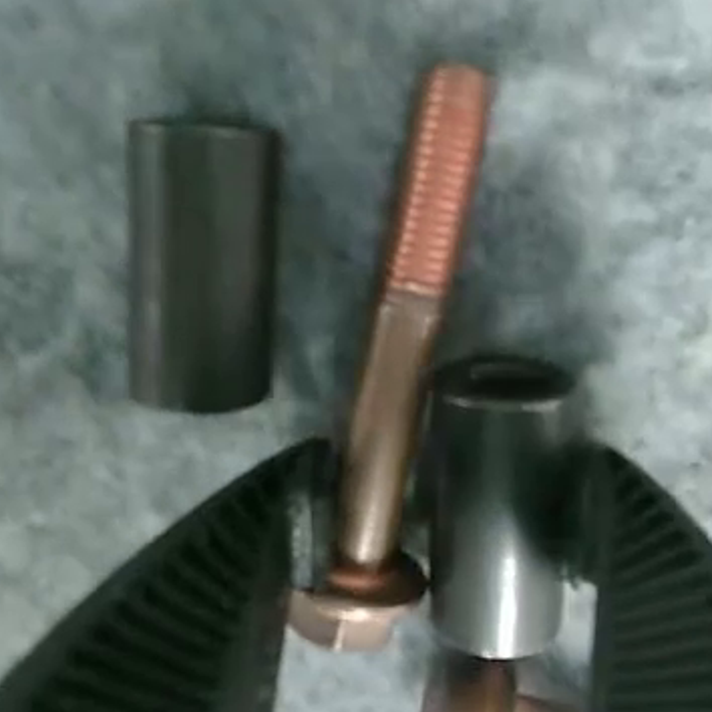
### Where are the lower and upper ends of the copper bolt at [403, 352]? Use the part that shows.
[346, 650] and [458, 65]

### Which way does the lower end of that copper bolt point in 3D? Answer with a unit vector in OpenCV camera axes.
(-0.18, 0.96, 0.21)

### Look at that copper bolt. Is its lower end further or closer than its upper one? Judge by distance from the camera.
further

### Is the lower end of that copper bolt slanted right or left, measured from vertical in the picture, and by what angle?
11° left

